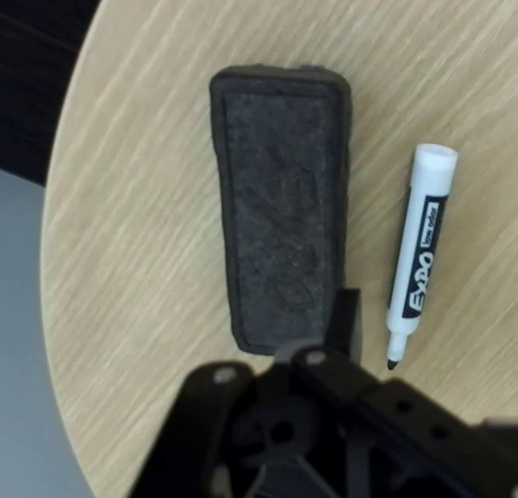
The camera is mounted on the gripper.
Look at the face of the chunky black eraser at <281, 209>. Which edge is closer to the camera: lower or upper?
Upper

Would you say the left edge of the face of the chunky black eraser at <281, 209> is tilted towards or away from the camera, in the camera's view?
Away

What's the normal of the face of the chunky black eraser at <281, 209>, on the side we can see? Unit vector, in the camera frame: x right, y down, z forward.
(-0.20, 0.43, -0.88)

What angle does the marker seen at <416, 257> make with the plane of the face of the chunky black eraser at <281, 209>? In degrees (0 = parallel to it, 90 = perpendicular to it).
0°

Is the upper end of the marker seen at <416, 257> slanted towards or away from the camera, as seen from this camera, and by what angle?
Towards by 27°

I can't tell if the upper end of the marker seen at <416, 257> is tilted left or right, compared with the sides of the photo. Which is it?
Right

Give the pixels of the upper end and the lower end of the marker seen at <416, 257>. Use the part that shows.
<439, 145> and <392, 370>

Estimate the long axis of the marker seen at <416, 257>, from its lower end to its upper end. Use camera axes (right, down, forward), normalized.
(0.05, -0.89, -0.45)

